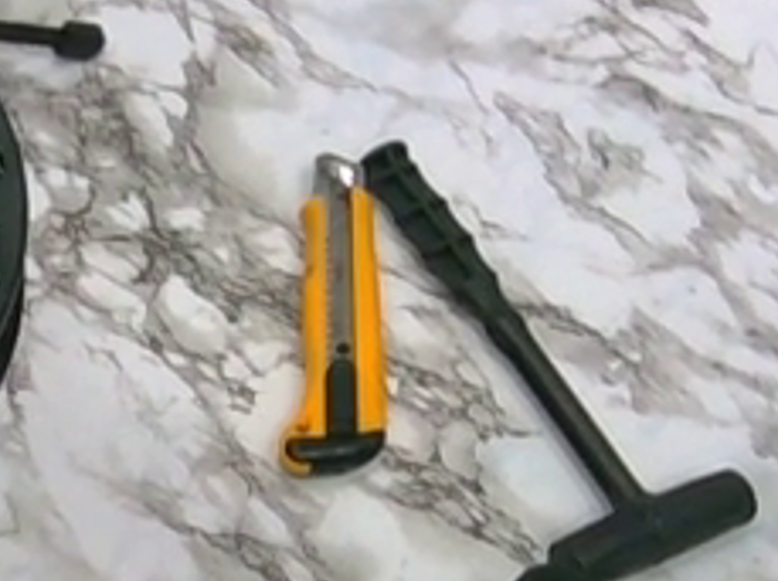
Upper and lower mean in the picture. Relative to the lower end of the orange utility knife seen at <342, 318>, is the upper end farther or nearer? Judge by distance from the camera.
farther
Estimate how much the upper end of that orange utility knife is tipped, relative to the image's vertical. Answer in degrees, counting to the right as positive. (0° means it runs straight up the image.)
-1
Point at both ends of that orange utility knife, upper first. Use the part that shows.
<340, 156> and <343, 474>
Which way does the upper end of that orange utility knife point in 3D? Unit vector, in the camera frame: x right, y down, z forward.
x=-0.05, y=-0.81, z=0.59
